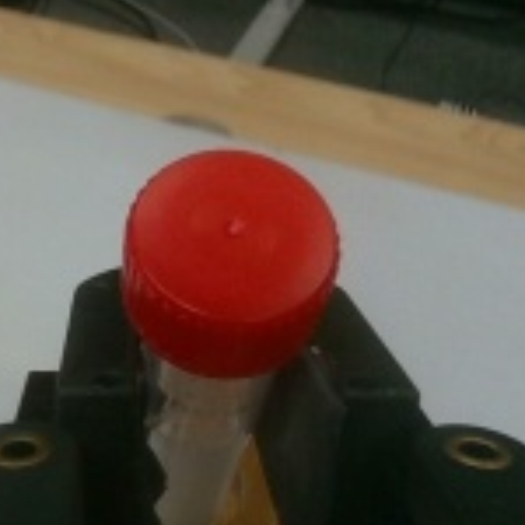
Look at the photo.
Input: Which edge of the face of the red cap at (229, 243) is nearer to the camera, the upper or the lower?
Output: The lower edge.
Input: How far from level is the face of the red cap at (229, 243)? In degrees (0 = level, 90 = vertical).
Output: 15°.
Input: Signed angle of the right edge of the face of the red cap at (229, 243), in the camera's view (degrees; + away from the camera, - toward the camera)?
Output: 10
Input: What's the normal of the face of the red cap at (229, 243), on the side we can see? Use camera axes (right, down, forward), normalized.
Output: (0.18, -0.49, -0.85)
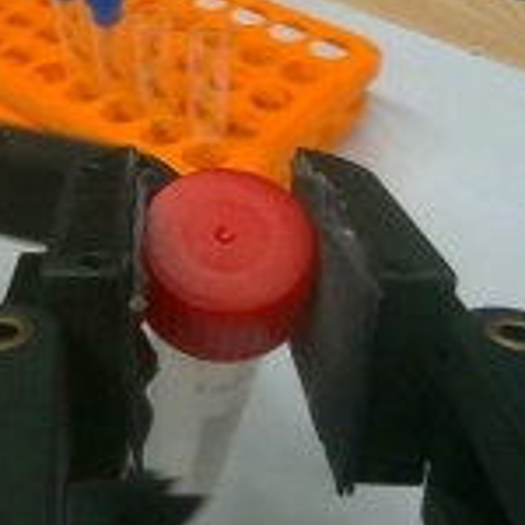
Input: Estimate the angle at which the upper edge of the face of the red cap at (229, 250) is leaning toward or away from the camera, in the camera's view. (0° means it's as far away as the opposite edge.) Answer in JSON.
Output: {"direction": "away", "degrees": 36}
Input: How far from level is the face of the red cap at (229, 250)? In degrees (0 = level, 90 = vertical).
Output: 6°.
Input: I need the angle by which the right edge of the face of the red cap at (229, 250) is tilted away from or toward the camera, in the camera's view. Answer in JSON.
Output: {"direction": "away", "degrees": 6}
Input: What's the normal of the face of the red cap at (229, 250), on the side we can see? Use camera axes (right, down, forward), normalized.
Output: (0.12, -0.58, -0.81)
